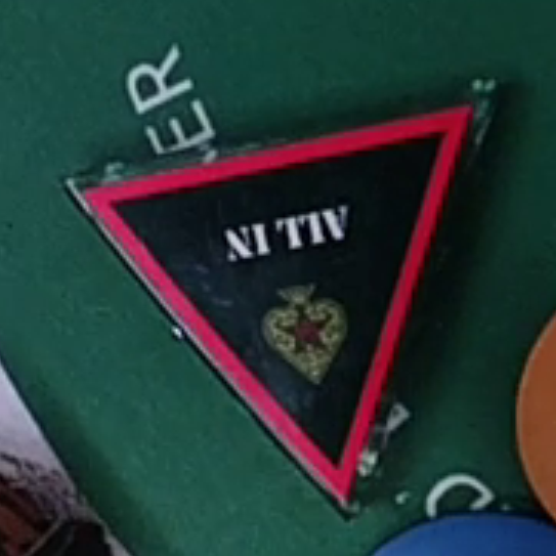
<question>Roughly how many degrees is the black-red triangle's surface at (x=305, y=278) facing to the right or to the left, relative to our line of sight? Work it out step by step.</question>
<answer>Normal (right, down, forward): (-0.26, 0.10, -0.96)
Result: Left by 14°.</answer>
